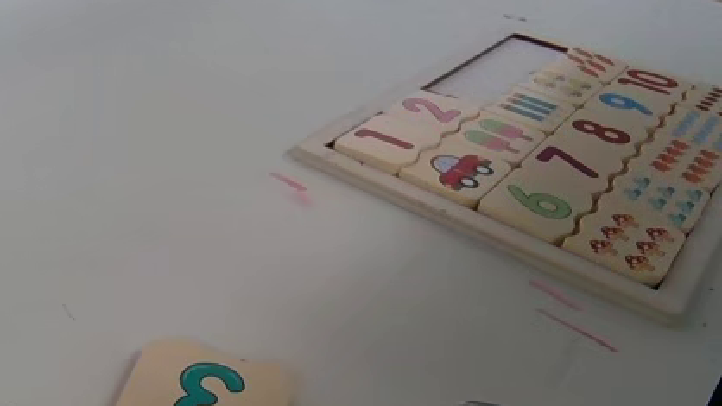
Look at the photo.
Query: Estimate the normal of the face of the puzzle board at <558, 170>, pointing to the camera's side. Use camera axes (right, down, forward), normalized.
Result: [0.22, -0.84, -0.49]
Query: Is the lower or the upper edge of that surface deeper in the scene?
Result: Upper.
